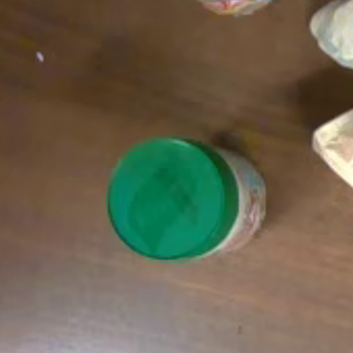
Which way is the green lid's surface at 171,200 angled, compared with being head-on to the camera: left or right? Left.
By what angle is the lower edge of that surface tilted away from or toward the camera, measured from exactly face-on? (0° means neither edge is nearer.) 1 degree toward.
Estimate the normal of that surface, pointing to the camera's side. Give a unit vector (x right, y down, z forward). (-0.36, -0.05, -0.93)
